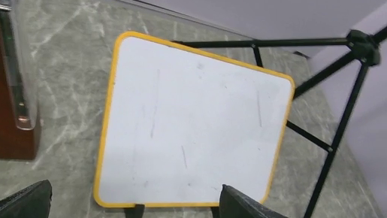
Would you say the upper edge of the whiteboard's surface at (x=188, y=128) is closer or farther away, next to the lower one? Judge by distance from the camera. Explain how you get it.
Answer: Normal (right, down, forward): [0.56, 0.10, -0.82]
Result: Closer
